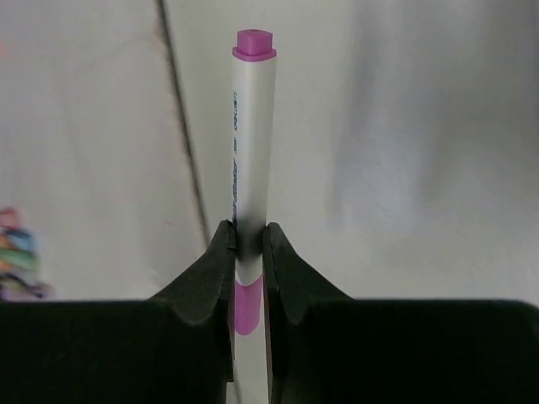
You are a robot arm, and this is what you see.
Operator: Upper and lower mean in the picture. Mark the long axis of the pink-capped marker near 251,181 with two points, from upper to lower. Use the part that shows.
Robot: 256,29 and 246,334
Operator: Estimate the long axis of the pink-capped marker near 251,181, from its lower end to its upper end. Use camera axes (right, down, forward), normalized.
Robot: [0.05, -0.84, -0.54]
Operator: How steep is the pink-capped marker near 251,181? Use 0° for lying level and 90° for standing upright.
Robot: 11 deg
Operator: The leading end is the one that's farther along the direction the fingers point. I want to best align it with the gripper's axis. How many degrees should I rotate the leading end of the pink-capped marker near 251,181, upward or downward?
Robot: Turn it 70 deg down
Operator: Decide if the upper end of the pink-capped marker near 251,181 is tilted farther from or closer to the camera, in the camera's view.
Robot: Closer
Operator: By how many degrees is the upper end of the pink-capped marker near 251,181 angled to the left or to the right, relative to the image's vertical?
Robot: 2 deg right
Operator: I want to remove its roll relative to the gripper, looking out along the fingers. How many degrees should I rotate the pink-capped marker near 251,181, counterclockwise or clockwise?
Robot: Turn it 2 deg CCW
